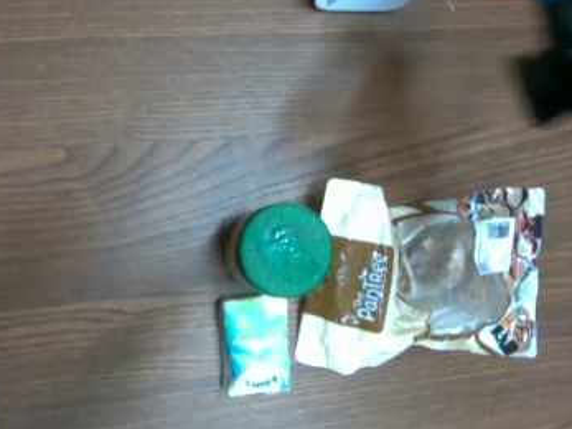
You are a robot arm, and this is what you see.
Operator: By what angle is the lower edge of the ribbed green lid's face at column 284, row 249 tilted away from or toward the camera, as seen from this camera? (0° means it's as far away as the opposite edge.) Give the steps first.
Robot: Normal (right, down, forward): [0.21, -0.08, -0.97]
Result: toward the camera by 1 degree
